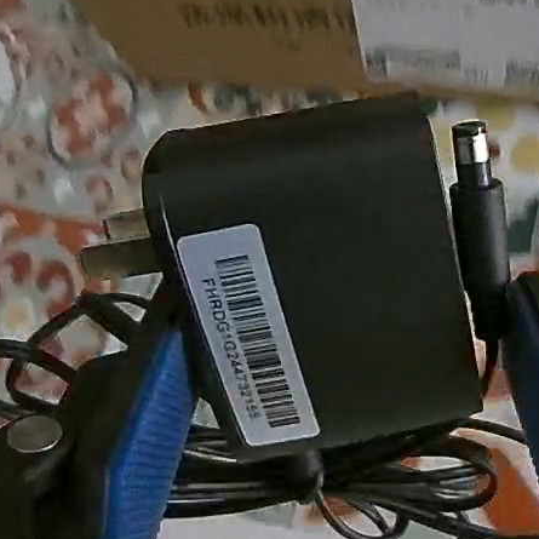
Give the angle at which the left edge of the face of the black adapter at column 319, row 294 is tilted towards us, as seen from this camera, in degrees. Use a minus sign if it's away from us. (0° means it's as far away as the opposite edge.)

-1

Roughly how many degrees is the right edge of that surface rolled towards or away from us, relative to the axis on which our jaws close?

1 degree away

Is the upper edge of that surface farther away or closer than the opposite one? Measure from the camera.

Closer

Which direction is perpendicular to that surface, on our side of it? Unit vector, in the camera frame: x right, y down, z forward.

(-0.08, 0.17, -0.98)

